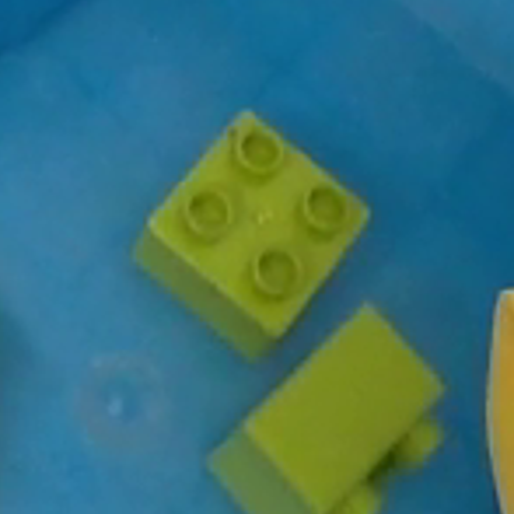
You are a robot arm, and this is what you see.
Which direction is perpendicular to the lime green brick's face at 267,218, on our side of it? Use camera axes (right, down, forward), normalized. (0.24, -0.31, -0.92)
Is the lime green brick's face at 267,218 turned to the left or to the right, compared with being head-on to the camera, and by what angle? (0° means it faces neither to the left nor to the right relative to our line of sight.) 15° to the right.
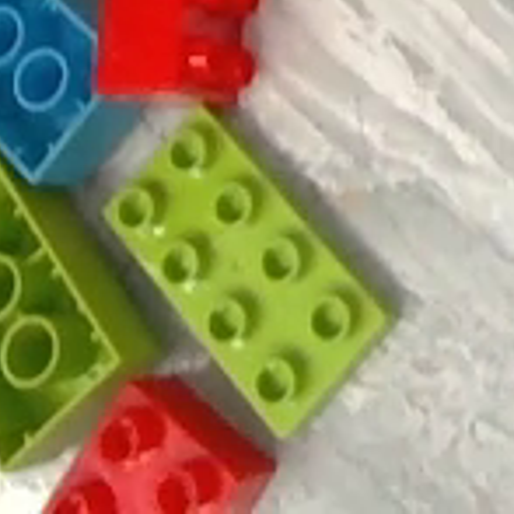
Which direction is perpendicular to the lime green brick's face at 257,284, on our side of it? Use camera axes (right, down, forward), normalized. (-0.38, -0.05, -0.92)
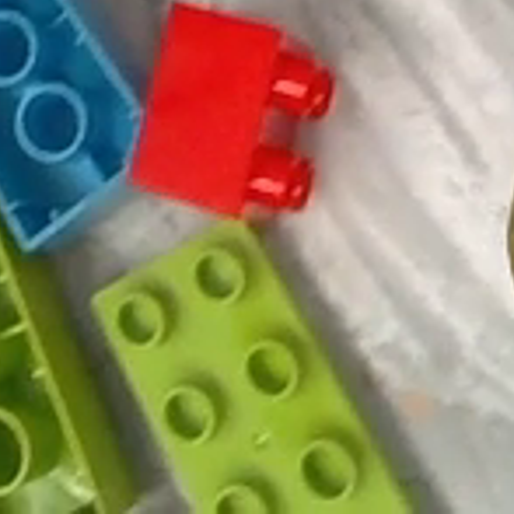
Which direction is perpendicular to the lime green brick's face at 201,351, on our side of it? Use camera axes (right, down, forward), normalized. (-0.16, 0.01, -0.99)
